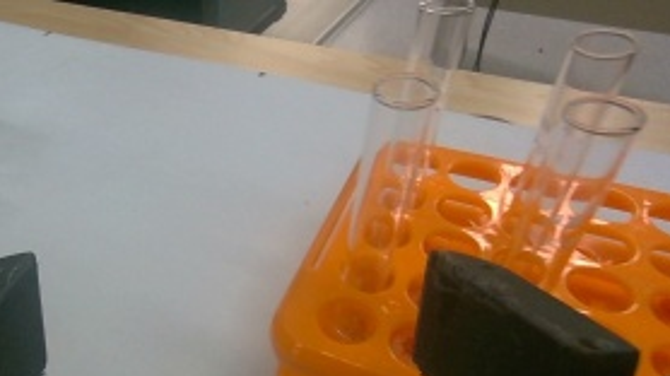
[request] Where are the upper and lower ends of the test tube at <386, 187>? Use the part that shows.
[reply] <411, 75> and <363, 290>
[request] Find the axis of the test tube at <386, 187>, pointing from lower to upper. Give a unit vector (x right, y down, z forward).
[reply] [0.04, -0.61, -0.79]
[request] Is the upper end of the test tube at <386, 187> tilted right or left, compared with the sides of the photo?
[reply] right
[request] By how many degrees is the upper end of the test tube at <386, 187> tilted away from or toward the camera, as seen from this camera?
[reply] 54° toward the camera
